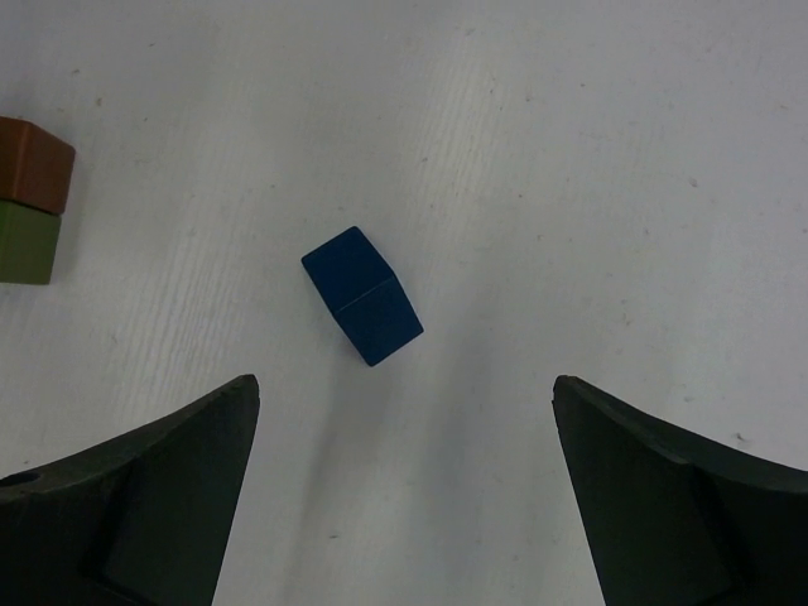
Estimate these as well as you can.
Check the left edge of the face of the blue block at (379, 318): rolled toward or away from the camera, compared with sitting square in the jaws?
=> Toward the camera
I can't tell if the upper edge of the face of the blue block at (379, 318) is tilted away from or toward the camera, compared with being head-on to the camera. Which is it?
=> Toward the camera
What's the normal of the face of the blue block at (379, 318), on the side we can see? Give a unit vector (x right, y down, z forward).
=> x=0.46, y=0.59, z=-0.67
